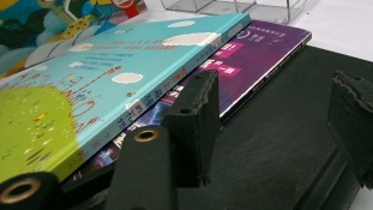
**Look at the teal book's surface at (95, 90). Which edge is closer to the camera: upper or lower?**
lower

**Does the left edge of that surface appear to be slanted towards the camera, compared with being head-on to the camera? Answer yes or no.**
no

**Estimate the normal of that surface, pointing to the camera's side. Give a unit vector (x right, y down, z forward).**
(-0.40, -0.75, -0.52)

